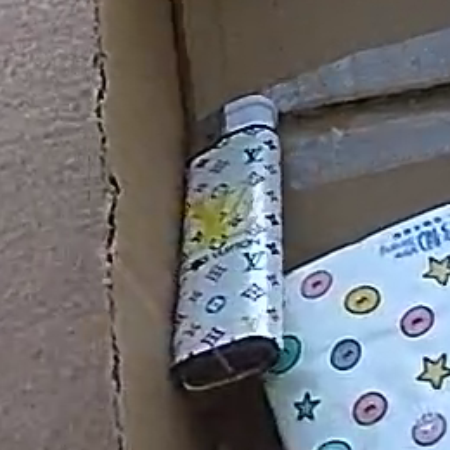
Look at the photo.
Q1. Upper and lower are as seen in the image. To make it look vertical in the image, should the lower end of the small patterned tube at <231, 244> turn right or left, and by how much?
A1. Turn it right by 4 degrees

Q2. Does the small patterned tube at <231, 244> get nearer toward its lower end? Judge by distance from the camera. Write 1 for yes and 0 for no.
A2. 1

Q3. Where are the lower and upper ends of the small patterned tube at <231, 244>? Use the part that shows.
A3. <219, 394> and <239, 94>

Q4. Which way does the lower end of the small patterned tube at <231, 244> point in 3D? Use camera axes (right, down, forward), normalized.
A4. [-0.05, 0.66, -0.75]

